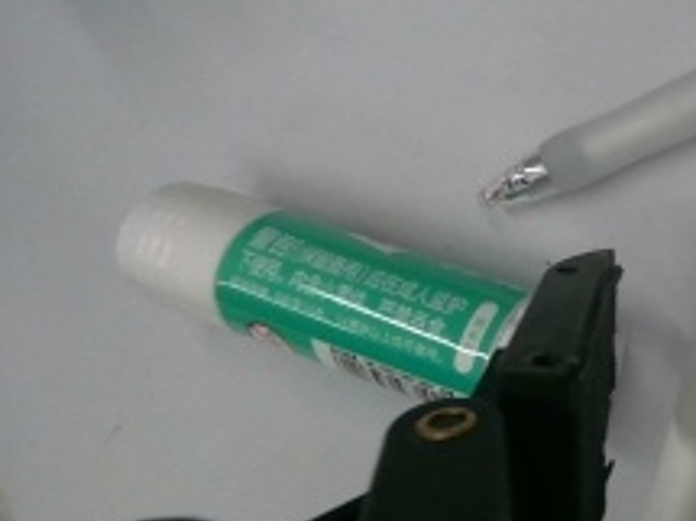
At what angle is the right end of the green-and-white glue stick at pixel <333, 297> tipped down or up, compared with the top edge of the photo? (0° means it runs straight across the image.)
Down by 19°
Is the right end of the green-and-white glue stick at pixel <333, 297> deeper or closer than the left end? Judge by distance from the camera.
Closer
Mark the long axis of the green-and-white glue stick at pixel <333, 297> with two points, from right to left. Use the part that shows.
<509, 357> and <121, 225>
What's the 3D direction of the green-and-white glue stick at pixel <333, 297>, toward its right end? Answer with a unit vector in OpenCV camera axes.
x=0.75, y=0.26, z=-0.61
